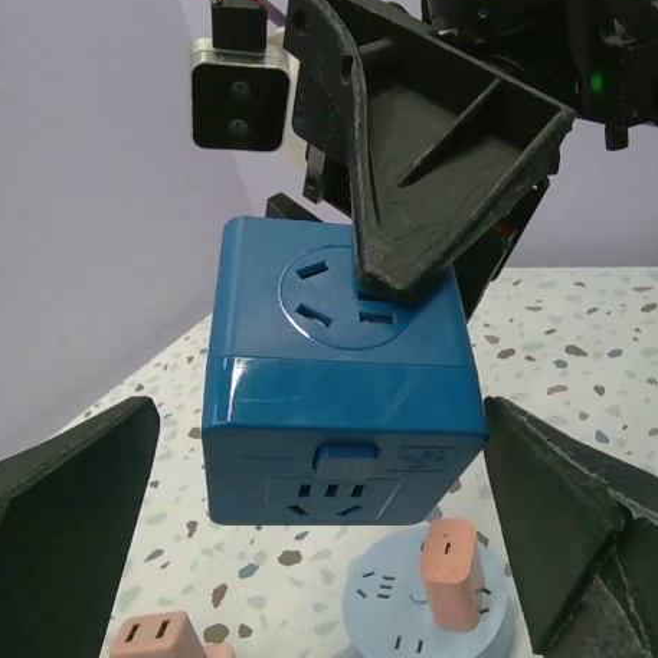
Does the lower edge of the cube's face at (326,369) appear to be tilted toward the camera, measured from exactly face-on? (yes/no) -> Yes
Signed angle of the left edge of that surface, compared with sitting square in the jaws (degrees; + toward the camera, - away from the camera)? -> 8
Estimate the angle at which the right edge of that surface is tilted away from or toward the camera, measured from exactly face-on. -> 8° away
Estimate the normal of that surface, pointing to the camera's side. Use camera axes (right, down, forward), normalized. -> x=0.13, y=-0.57, z=-0.81
